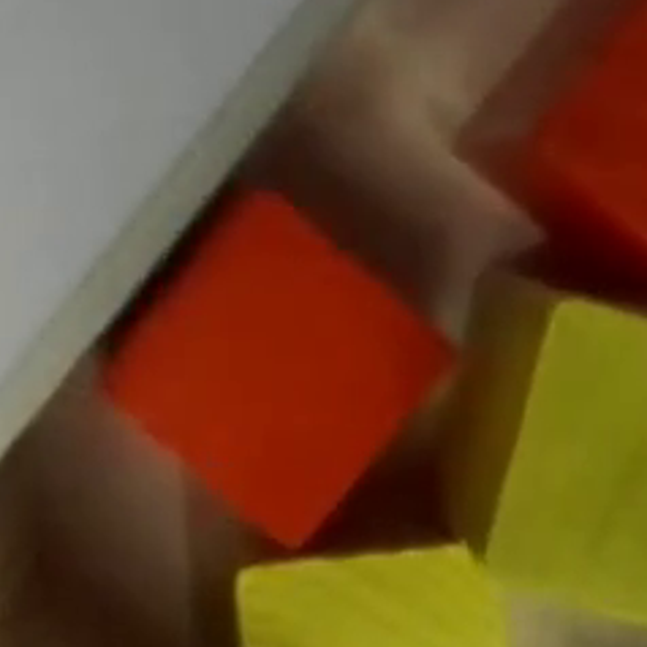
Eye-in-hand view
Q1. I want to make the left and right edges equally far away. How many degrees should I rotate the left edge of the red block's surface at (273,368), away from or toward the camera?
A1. Turn it away from the camera by 8°

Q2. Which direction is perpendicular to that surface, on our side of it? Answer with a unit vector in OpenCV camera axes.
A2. x=0.16, y=0.04, z=-0.99

